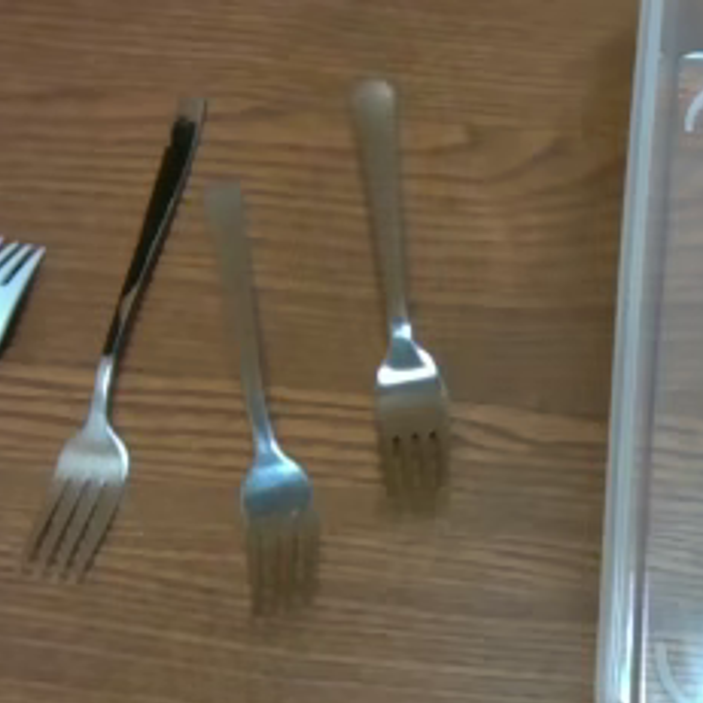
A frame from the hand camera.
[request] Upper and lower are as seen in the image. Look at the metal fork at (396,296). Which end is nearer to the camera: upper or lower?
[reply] the lower end
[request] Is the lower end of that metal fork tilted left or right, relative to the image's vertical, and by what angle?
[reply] 7 degrees right
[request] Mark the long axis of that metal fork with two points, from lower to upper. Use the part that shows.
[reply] (420,492) and (371,80)
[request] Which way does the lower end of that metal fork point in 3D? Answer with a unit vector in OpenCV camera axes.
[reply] (0.06, 0.86, -0.51)
